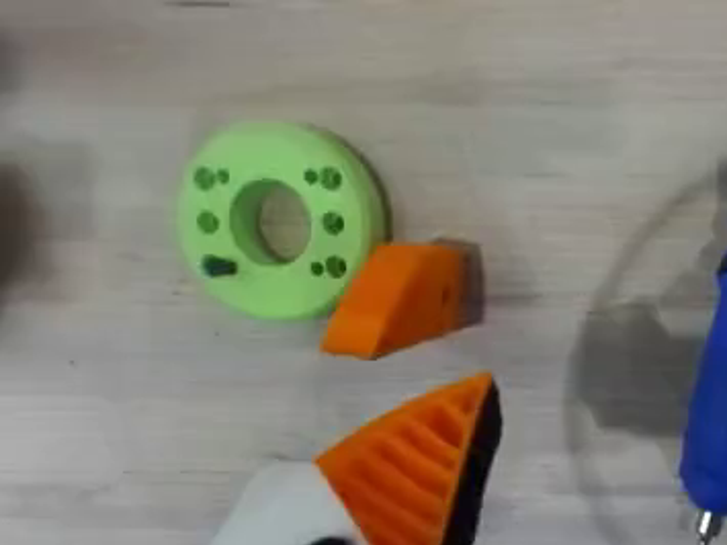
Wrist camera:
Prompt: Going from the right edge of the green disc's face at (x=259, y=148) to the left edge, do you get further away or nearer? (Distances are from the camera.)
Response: further away

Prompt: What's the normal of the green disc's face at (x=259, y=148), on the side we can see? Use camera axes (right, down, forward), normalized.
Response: (-0.44, 0.05, -0.90)

